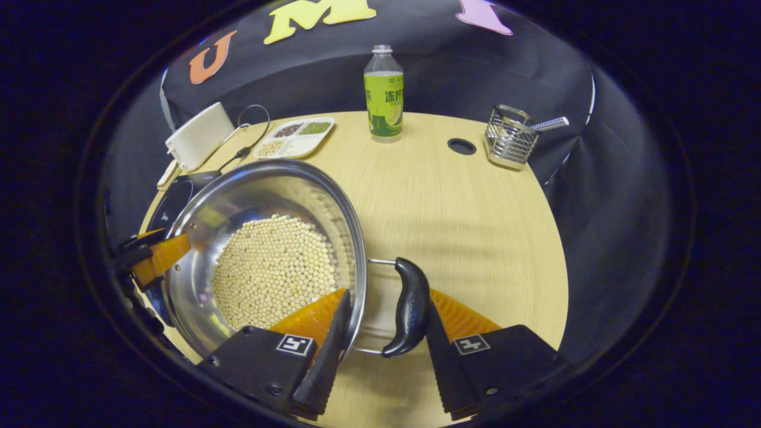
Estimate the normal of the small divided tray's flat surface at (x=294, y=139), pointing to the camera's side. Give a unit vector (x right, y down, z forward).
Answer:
x=-0.01, y=-0.52, z=-0.86
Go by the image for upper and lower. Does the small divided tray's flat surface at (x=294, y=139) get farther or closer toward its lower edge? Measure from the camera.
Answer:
closer
